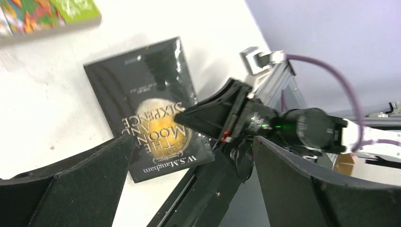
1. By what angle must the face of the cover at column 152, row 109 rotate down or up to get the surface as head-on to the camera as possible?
Turn it up by 12 degrees.
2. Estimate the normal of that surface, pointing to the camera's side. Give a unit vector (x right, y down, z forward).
x=0.16, y=0.22, z=-0.96
